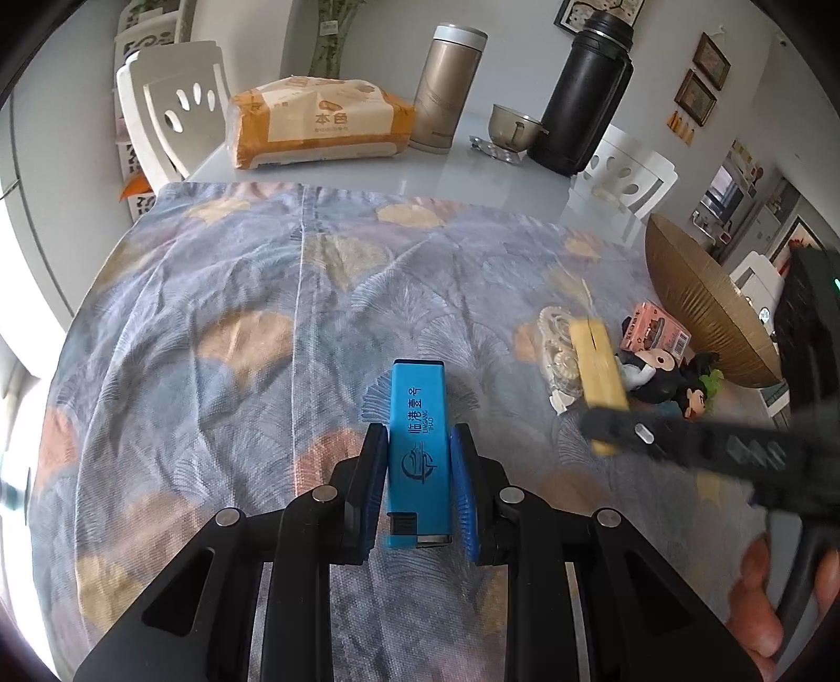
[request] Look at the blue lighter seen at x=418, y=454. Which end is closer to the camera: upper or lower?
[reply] The lower end.
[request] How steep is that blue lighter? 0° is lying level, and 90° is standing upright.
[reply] 3°.
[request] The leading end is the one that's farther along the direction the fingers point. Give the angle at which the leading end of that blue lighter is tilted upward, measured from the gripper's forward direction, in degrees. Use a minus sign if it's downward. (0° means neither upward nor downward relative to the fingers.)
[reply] 34
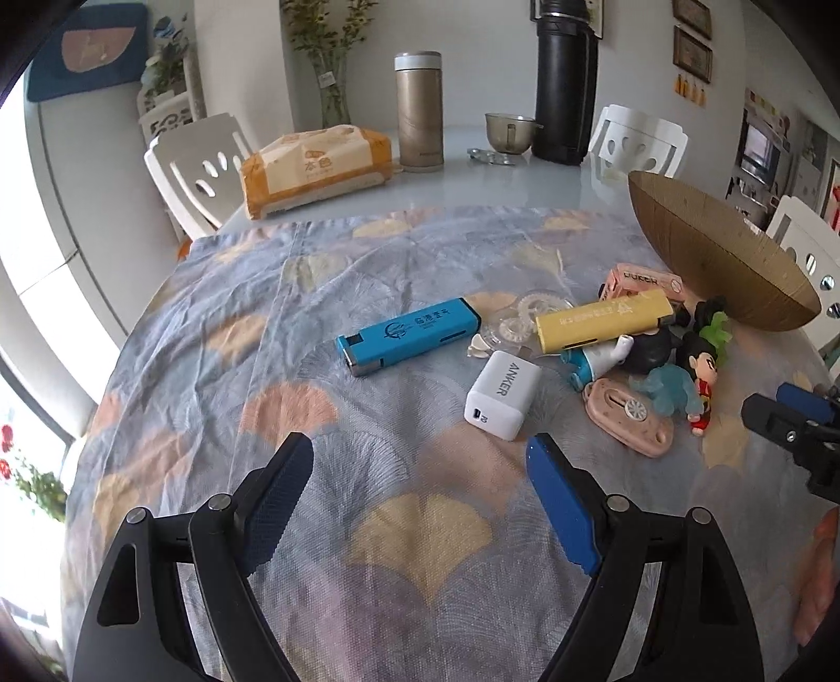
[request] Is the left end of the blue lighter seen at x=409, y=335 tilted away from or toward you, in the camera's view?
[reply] Toward me.
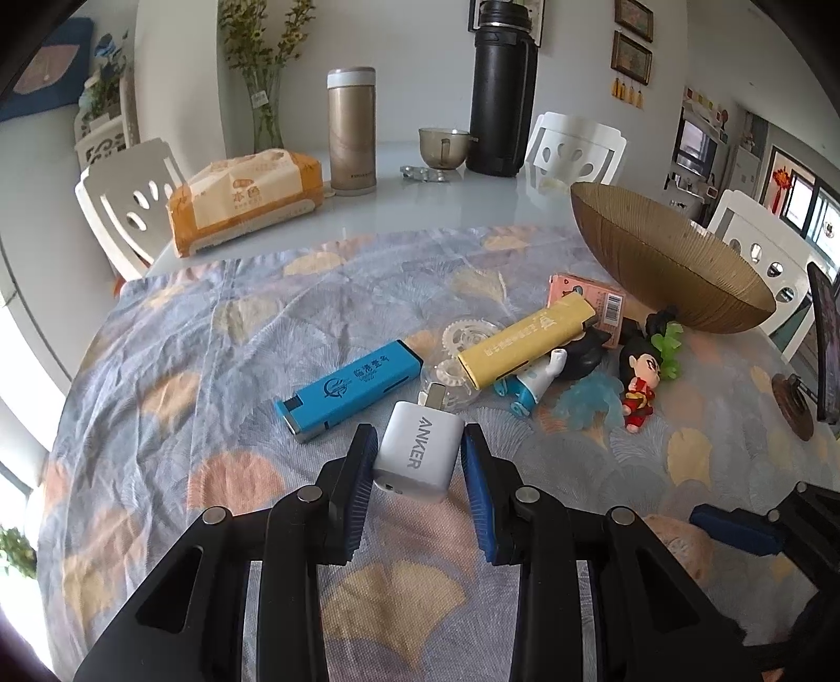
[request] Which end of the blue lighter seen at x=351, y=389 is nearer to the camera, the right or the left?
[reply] The left end.
